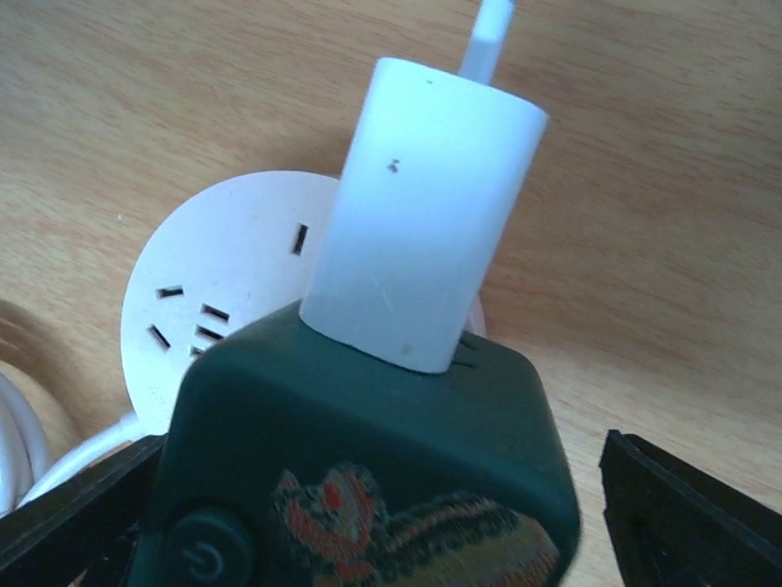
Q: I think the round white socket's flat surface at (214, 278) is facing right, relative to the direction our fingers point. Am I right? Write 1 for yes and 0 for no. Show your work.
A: Normal (right, down, forward): x=-0.21, y=0.16, z=-0.96
Fingers: x=0.00, y=-0.44, z=0.90
Result: 0
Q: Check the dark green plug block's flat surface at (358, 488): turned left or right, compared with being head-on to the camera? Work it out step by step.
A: Normal (right, down, forward): x=-0.17, y=0.16, z=-0.97
Result: left
